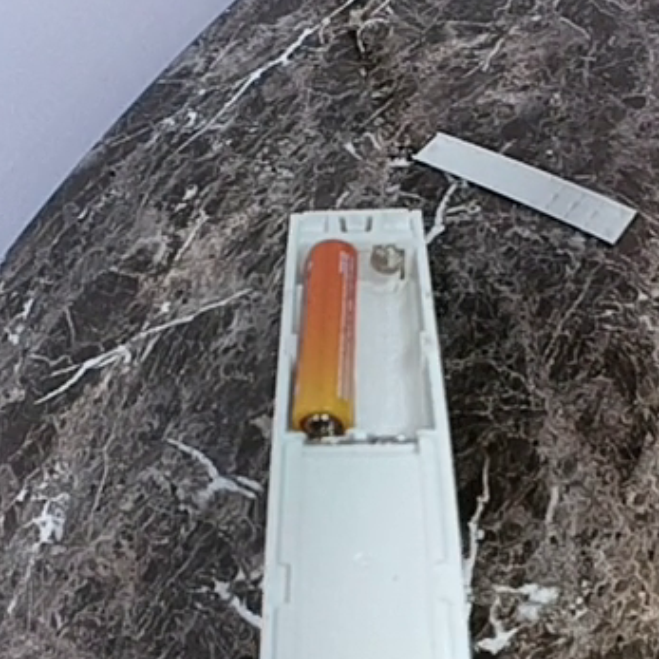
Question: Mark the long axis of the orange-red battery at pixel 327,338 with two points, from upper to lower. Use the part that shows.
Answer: 336,240 and 320,436

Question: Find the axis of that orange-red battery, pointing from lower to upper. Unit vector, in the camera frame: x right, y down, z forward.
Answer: [0.06, -0.75, 0.66]

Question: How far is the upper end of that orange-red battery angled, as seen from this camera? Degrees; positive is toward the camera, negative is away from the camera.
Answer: -42

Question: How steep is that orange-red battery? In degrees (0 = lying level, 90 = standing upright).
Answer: 7 degrees

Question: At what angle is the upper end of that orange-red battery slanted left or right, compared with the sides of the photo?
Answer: 5 degrees right

